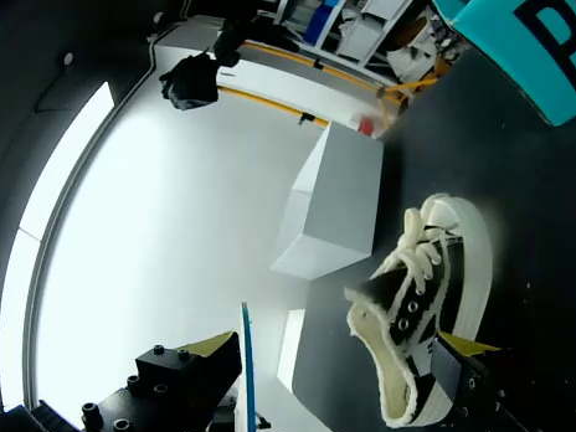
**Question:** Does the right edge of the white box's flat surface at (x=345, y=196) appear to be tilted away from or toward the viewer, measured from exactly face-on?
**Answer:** Away from the viewer.

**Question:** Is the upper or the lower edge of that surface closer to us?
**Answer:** The lower edge.

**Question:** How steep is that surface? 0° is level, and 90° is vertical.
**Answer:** 89°.

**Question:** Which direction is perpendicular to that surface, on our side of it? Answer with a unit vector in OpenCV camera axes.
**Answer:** (0.24, -0.34, -0.91)

